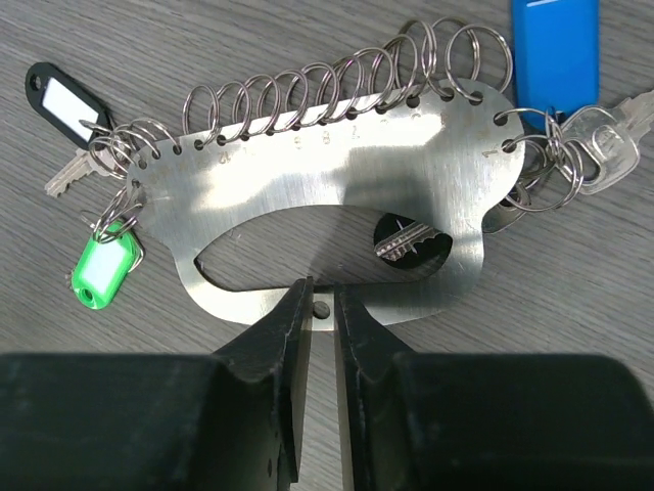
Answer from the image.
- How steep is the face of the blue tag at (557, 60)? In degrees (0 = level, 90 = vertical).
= 3°
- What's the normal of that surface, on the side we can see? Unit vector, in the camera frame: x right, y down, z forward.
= (-0.24, 0.24, -0.94)
